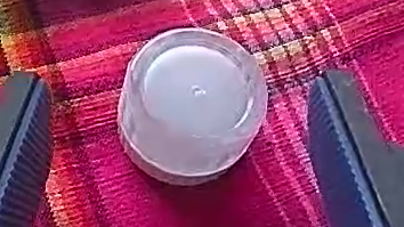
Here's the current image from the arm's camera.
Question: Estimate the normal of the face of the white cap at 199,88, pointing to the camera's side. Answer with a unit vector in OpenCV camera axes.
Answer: x=0.20, y=-0.33, z=-0.92

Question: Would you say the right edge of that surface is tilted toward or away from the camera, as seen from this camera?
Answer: away

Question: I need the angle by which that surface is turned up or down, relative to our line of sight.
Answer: 22° up

